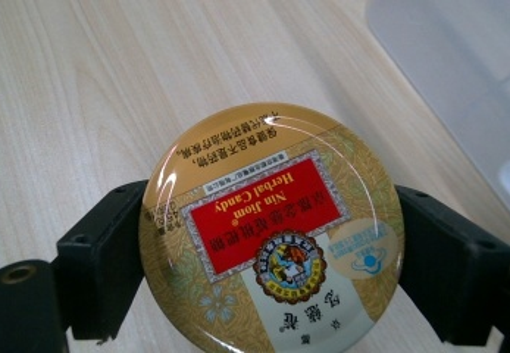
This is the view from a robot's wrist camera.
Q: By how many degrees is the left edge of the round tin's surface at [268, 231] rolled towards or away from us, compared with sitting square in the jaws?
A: 0°
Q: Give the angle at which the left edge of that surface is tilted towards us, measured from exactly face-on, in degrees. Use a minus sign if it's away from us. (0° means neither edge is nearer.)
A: 6
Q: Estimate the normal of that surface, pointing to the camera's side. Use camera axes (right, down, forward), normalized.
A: x=0.07, y=-0.19, z=-0.98
